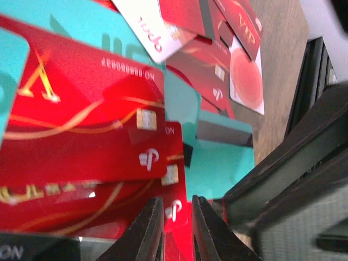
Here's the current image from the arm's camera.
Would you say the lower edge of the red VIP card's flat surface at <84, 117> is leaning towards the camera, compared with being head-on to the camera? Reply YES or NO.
YES
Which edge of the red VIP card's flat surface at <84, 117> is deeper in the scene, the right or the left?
right
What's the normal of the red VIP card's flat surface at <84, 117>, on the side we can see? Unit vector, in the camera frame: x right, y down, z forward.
[0.66, -0.16, -0.73]
